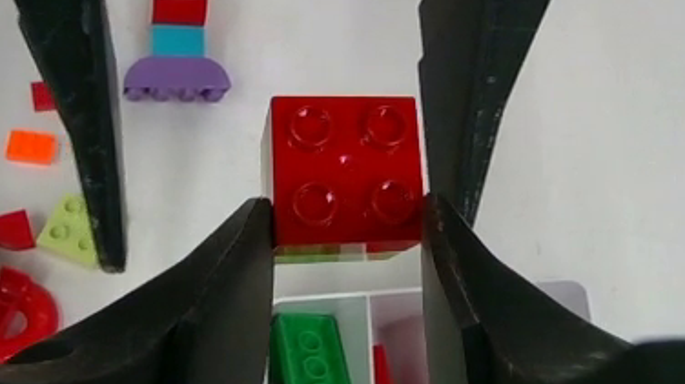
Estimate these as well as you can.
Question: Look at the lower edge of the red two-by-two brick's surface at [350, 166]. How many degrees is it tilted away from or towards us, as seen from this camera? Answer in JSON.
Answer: {"direction": "towards", "degrees": 15}

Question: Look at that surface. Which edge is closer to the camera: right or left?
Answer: Left

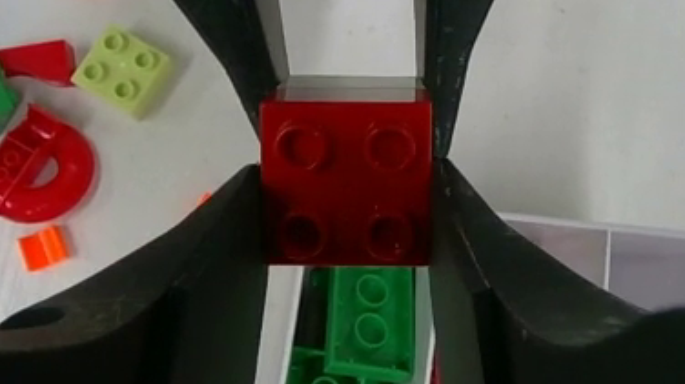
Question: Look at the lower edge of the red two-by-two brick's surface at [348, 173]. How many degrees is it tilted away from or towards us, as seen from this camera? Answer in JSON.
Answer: {"direction": "away", "degrees": 9}

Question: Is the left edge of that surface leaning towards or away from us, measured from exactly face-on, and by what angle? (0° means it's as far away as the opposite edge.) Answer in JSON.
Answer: {"direction": "away", "degrees": 3}

